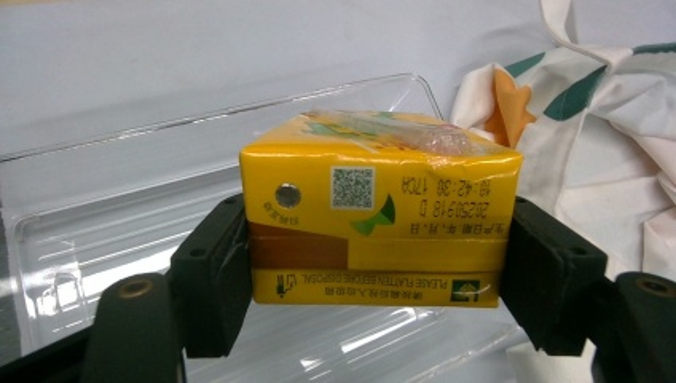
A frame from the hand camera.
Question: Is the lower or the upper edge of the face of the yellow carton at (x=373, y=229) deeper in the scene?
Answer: The lower edge.

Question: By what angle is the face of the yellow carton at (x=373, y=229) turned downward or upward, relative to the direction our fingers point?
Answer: 1 degree downward.

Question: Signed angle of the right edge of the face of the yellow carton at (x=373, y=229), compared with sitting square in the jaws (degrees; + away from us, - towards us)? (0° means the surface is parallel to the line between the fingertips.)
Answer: -2

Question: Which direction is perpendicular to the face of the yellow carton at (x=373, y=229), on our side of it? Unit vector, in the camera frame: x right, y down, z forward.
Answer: (-0.03, 0.32, -0.95)

